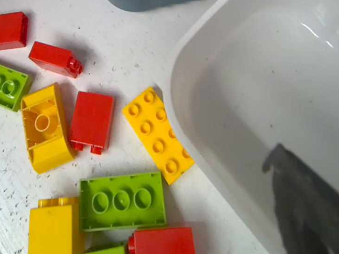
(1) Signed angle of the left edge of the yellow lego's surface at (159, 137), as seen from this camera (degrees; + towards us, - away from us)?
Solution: -4
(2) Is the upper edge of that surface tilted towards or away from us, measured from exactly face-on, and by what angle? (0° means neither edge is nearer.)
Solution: 7° away
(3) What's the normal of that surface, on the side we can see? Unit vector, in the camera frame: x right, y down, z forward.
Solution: [-0.03, -0.15, -0.99]
